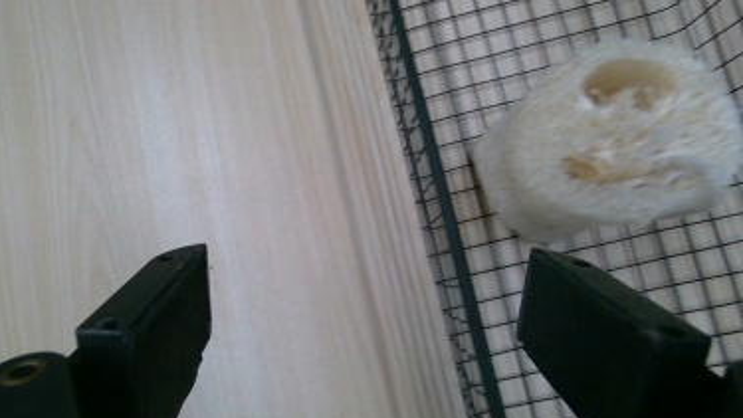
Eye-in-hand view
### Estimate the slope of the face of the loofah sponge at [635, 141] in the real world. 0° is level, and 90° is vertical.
12°

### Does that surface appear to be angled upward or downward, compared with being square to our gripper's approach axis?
up

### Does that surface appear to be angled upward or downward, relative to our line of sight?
up

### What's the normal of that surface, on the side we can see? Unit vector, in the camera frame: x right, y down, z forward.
x=-0.17, y=-0.27, z=-0.95

